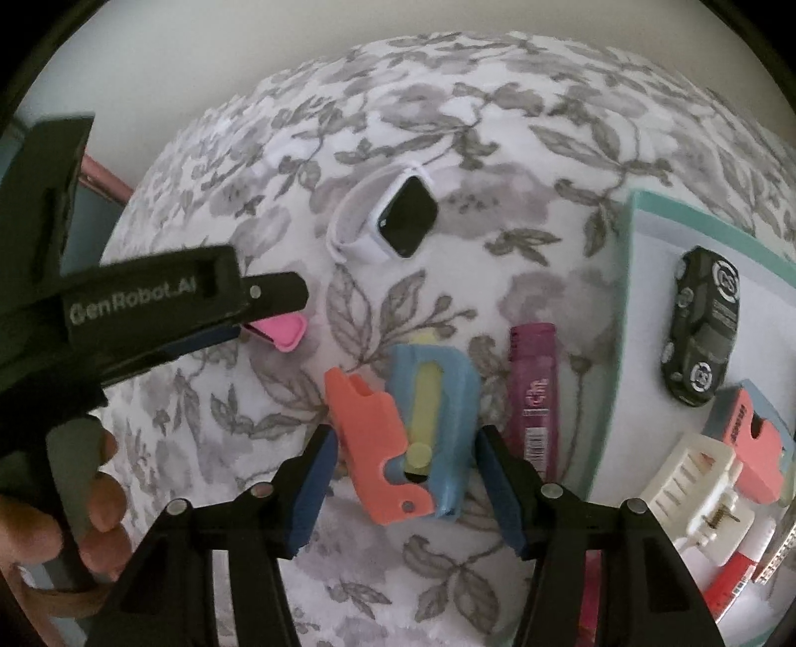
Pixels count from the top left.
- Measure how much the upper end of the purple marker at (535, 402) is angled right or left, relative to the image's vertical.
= Left by 4°.
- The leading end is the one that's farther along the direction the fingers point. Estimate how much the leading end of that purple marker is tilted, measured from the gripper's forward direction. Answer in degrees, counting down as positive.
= -63
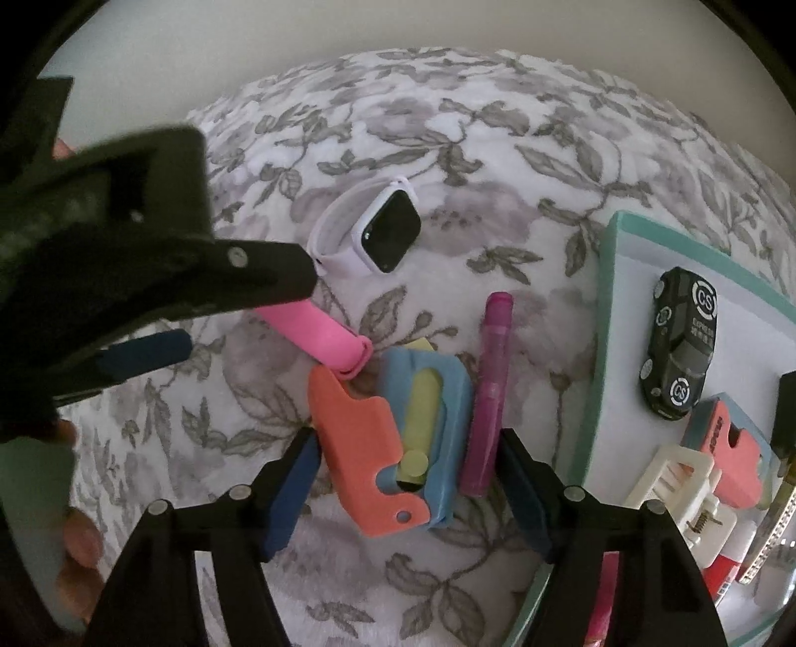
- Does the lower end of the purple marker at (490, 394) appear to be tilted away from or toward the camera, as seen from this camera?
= Toward the camera.
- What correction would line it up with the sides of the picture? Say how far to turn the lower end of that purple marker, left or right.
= Turn it right by 7°.
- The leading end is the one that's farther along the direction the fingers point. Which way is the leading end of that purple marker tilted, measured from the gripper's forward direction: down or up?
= Up.
